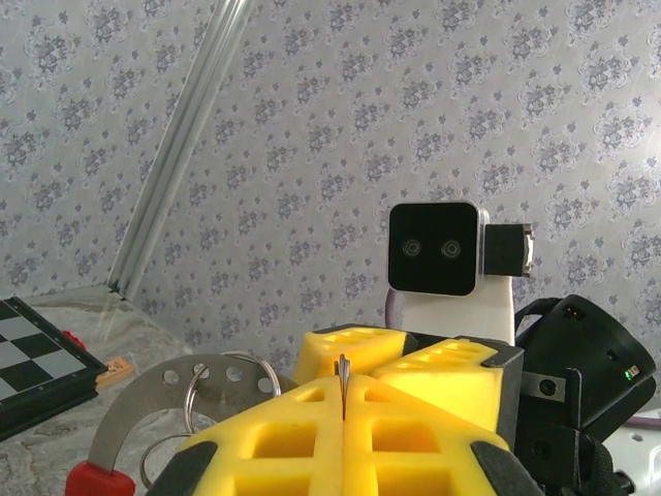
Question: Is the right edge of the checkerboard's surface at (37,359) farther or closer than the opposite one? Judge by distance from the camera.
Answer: farther

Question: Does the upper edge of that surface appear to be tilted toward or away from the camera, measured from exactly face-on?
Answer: away

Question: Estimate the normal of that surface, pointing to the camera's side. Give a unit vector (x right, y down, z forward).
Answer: [0.44, -0.87, -0.20]

